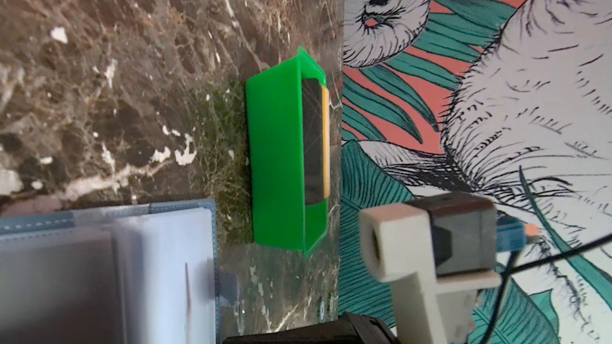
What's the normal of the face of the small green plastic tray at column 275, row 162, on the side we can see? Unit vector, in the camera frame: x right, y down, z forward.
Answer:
[-0.45, 0.05, -0.89]
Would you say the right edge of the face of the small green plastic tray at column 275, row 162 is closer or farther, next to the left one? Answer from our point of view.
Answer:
Closer.
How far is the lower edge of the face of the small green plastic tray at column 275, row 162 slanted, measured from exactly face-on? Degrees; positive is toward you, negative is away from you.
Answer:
-2
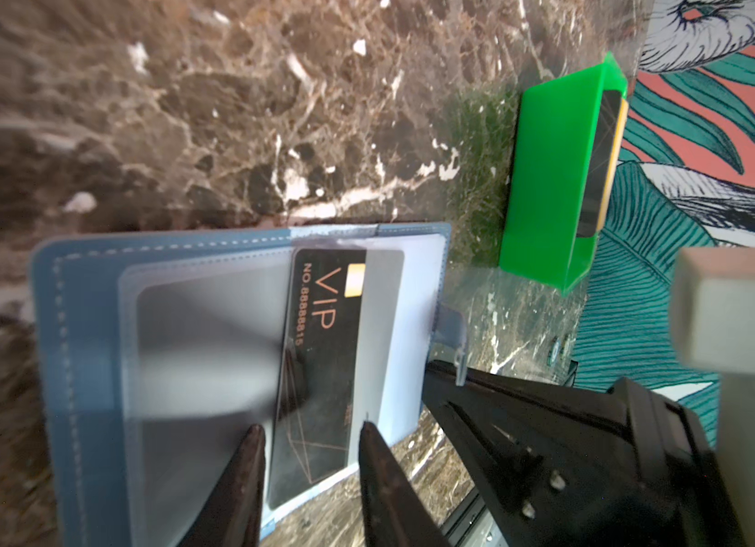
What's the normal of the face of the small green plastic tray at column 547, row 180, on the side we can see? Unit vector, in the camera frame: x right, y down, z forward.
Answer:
[-0.79, 0.13, -0.60]
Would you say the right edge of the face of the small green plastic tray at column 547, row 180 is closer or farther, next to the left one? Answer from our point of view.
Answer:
Closer.
